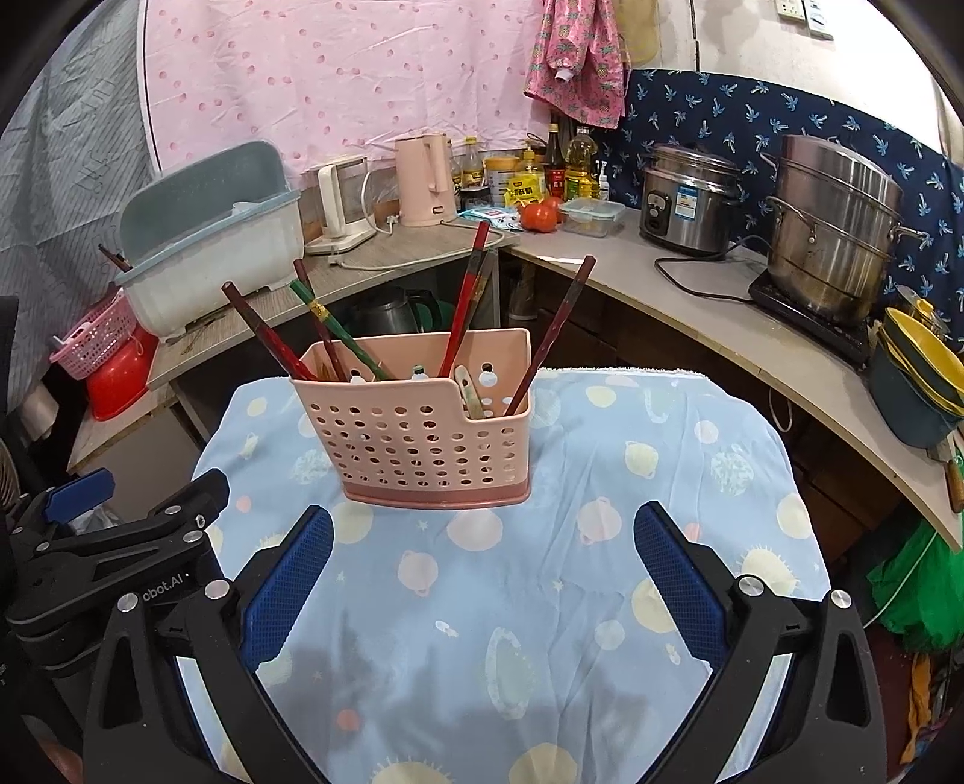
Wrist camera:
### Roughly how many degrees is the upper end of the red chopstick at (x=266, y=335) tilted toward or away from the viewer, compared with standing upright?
toward by 13°

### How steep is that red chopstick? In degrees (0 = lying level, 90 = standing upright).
71°

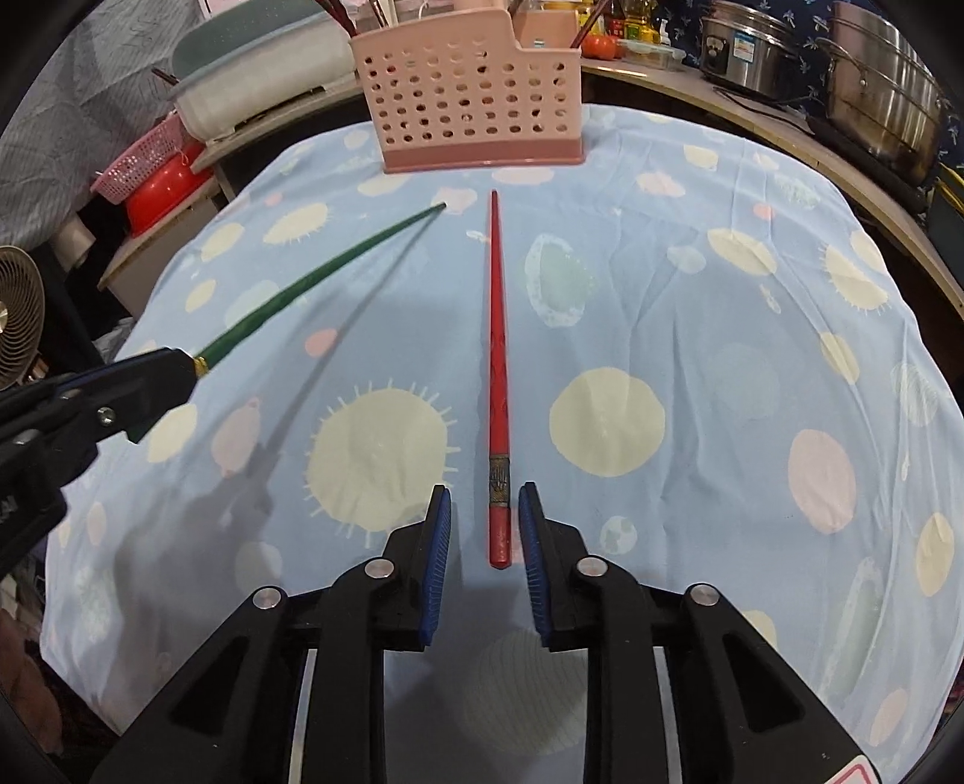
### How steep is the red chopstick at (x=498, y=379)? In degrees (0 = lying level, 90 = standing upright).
1°

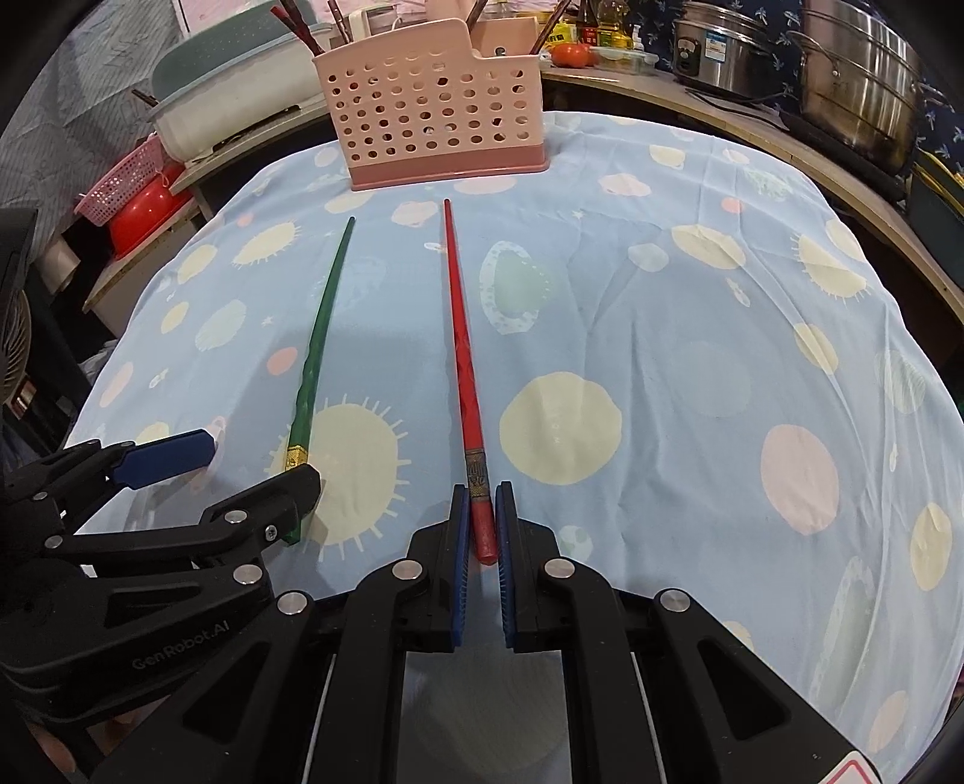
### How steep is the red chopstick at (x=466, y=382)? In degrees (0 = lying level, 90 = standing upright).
1°

